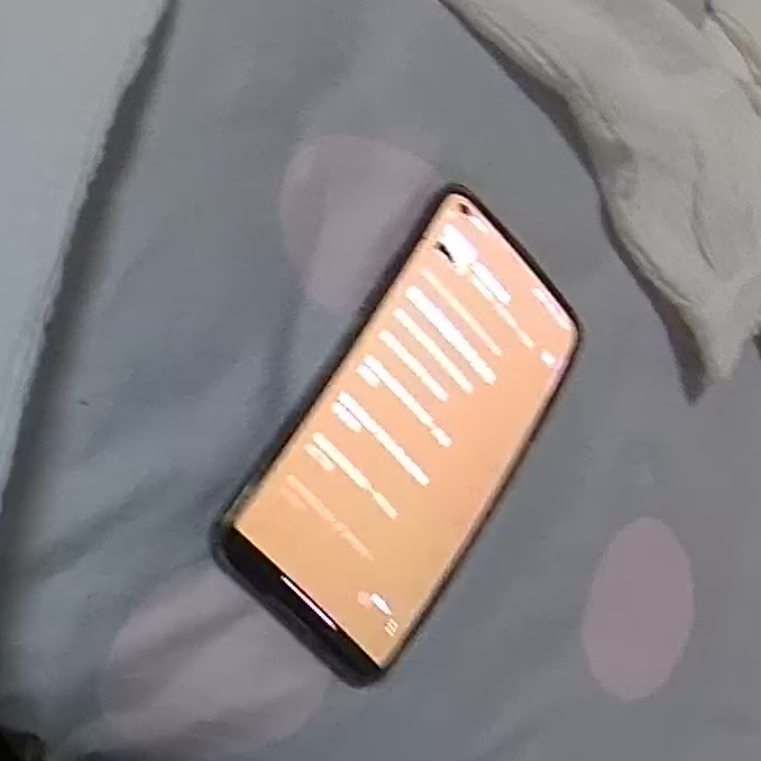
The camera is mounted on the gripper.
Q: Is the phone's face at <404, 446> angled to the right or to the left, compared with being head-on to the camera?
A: Right.
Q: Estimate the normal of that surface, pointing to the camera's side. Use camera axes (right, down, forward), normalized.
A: [0.49, -0.14, -0.86]
